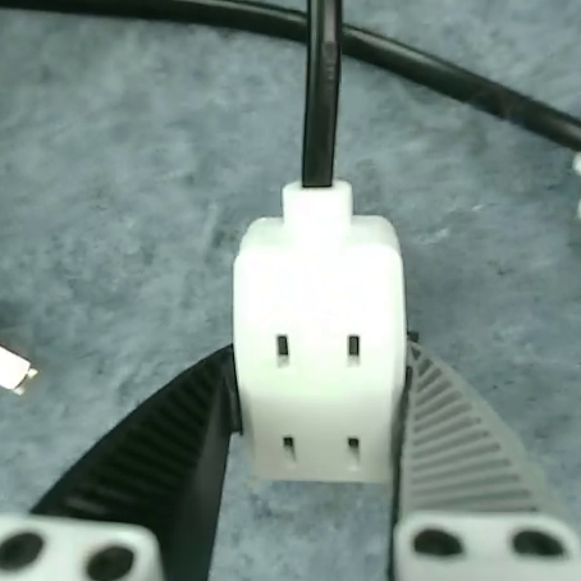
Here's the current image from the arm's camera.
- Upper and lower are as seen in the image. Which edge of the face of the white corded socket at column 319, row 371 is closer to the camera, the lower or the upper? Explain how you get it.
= Normal (right, down, forward): (-0.12, 0.35, -0.93)
Result: Upper.
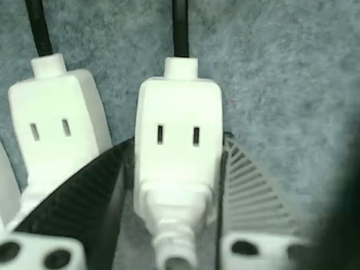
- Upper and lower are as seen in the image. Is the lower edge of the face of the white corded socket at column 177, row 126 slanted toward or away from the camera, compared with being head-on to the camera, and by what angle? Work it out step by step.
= Normal (right, down, forward): (0.03, 0.14, -0.99)
Result: Away by 6°.
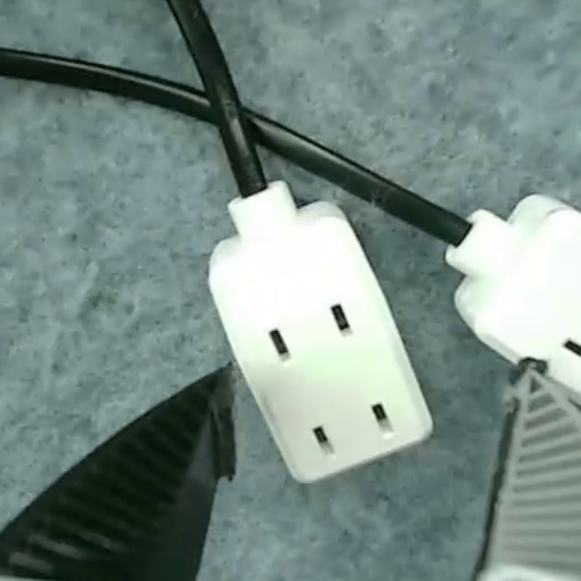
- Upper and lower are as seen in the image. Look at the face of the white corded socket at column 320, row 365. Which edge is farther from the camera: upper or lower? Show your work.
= Normal (right, down, forward): (0.04, 0.31, -0.95)
Result: Lower.
